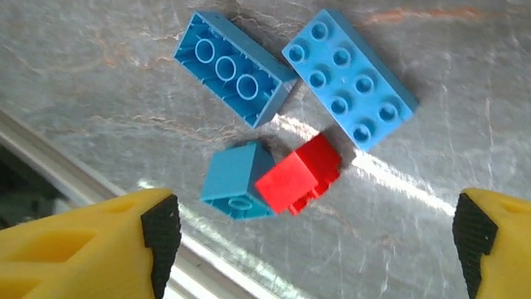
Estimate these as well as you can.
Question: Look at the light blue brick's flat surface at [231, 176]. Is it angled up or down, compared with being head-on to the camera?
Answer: up

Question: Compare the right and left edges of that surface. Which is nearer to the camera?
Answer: the right edge

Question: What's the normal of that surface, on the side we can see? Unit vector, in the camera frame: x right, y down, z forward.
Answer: [-0.57, -0.48, -0.67]

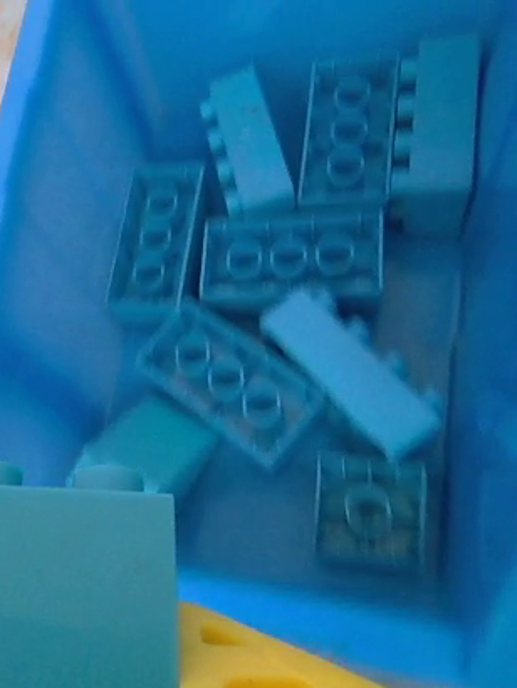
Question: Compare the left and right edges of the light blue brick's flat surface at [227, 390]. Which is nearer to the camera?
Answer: the right edge

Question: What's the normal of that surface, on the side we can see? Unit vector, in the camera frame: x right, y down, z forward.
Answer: [-0.17, -0.28, -0.94]

